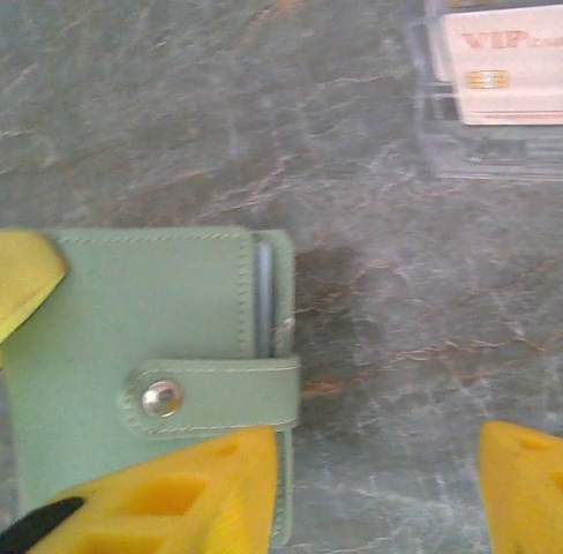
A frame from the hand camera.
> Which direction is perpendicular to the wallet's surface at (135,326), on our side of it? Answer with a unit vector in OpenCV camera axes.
[-0.08, -0.10, -0.99]
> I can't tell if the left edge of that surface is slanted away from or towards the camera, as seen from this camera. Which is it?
Away.
